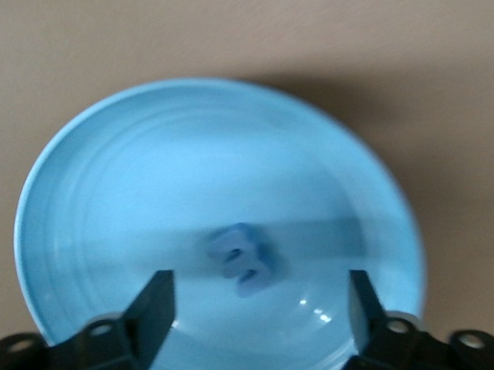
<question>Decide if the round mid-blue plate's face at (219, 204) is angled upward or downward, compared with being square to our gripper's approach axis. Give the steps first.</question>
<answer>Normal (right, down, forward): (-0.18, 0.35, -0.92)
Fingers: (0.10, -0.20, 0.98)
Result: Down.</answer>
